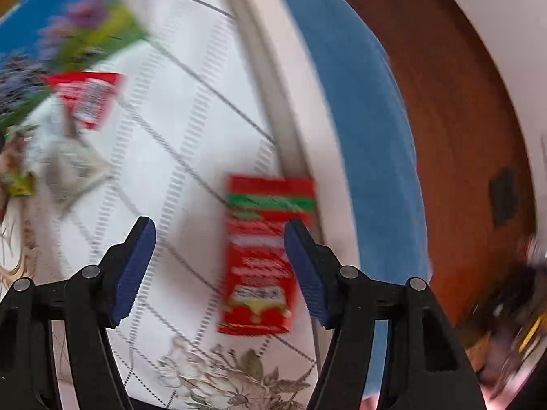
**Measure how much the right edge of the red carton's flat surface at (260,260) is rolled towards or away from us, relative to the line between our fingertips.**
towards us by 13°

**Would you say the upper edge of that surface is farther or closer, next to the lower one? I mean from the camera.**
closer

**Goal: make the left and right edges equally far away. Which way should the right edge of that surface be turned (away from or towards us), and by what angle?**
turn it away from us by 3°

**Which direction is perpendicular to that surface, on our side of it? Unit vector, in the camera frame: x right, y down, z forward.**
x=0.00, y=0.16, z=-0.99

